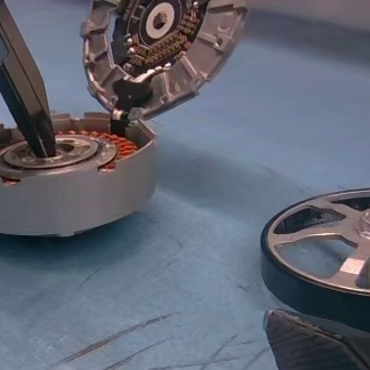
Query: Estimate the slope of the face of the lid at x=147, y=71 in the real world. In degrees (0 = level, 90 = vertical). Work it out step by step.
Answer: Normal (right, down, forward): (-0.25, -0.03, -0.97)
Up: (0.15, -0.86, -0.48)
Result: 63 degrees
